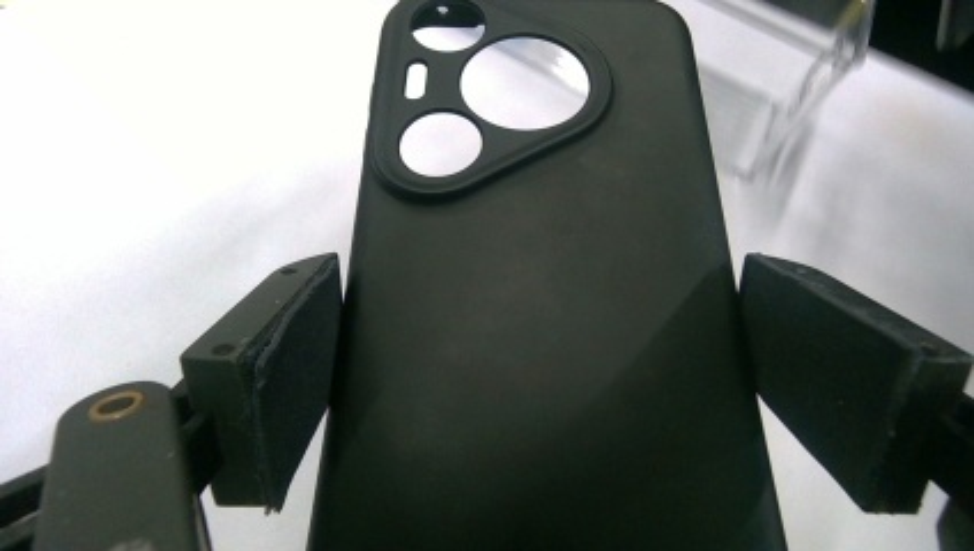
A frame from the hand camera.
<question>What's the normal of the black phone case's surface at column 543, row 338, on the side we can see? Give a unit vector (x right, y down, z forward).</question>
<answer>[-0.02, -0.39, -0.92]</answer>
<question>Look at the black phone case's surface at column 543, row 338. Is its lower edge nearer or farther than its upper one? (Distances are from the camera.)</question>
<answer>Nearer.</answer>
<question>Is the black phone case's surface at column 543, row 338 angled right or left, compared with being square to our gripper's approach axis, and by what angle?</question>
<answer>Left by 2 degrees.</answer>
